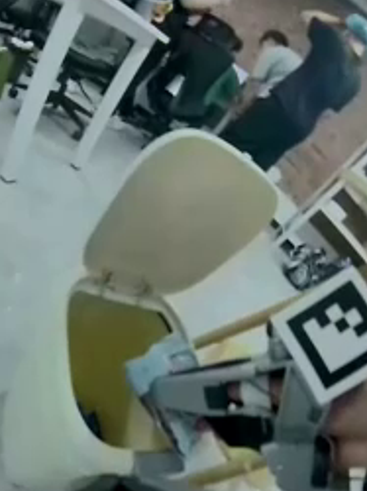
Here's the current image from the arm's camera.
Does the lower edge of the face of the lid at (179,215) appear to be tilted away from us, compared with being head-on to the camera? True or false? True.
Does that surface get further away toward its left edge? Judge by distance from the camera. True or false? False.
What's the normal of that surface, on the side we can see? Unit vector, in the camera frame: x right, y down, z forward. x=0.17, y=0.74, z=-0.65
